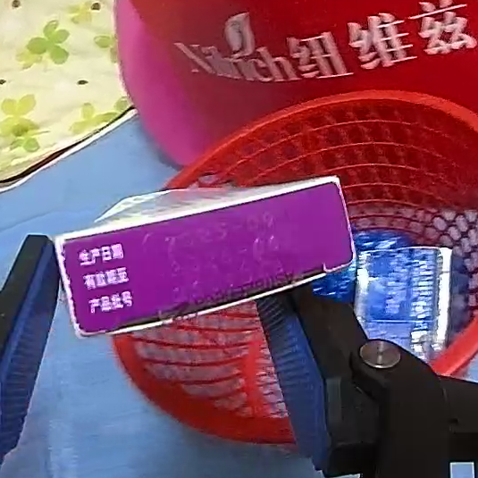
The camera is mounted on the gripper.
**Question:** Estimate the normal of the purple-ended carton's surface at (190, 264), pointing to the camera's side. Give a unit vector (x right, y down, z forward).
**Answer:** (0.32, -0.01, -0.95)

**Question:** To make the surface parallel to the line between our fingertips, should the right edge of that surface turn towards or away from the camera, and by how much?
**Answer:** Turn it 9° towards the camera.

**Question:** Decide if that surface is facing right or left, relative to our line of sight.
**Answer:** Right.

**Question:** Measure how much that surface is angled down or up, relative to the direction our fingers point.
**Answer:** 30° up.

